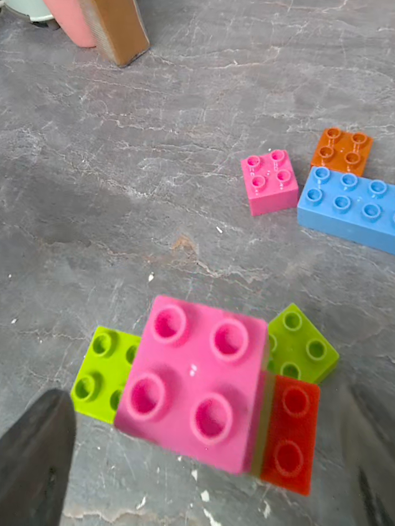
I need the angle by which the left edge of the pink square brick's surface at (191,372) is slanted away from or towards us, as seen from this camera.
12 degrees away from us
